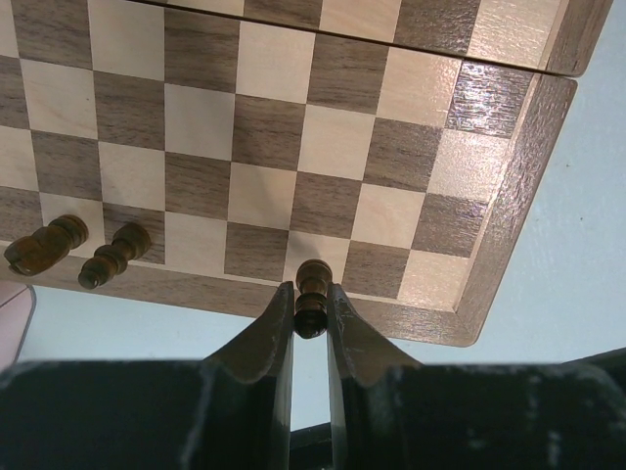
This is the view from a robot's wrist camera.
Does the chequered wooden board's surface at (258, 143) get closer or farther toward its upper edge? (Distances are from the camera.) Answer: closer
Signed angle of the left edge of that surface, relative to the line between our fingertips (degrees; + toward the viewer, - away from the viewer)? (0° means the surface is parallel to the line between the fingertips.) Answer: -1
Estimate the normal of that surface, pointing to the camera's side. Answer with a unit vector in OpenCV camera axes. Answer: [-0.03, 0.39, -0.92]
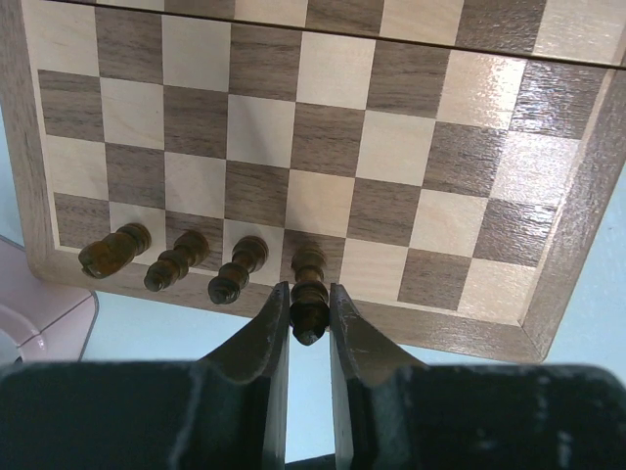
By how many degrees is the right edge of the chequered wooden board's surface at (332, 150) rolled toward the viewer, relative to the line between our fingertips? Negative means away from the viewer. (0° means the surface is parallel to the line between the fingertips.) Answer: 6
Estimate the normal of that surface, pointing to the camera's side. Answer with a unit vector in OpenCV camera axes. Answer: [-0.12, 0.33, -0.94]
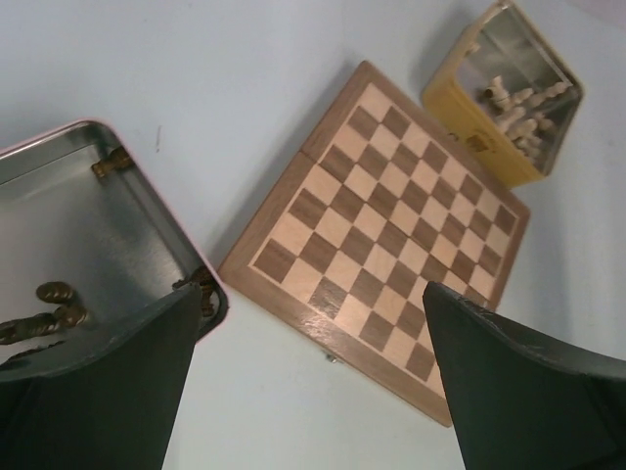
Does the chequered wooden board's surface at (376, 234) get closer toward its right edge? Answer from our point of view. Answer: no
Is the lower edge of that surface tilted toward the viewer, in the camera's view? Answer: yes
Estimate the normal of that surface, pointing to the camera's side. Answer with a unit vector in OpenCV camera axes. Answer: [0.38, -0.16, -0.91]
